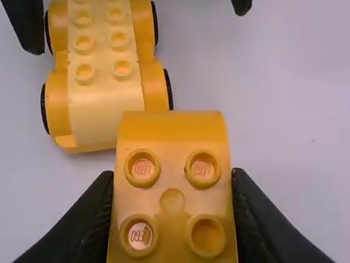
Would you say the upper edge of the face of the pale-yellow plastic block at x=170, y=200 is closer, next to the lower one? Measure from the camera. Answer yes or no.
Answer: no
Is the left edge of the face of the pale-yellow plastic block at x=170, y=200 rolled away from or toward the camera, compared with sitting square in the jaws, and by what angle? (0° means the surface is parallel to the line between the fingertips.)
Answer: 1 degree toward
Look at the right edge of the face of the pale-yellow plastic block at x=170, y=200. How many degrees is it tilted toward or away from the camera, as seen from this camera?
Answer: 1 degree away
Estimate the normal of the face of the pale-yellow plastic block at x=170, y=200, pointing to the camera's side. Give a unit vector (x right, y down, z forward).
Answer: x=0.02, y=-0.34, z=-0.94
